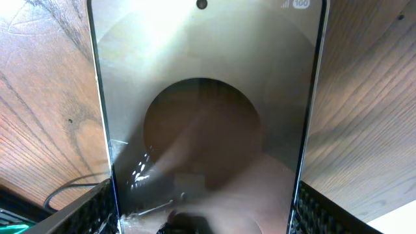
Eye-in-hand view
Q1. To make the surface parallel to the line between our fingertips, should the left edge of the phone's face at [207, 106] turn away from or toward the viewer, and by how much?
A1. Turn it 1 degree toward the viewer

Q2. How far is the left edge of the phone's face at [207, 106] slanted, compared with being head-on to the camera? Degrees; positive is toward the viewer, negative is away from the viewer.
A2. -2

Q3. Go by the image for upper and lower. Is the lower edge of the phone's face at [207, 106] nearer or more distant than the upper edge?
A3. More distant

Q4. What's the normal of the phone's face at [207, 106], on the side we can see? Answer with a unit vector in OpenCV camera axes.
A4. x=-0.03, y=0.30, z=-0.95

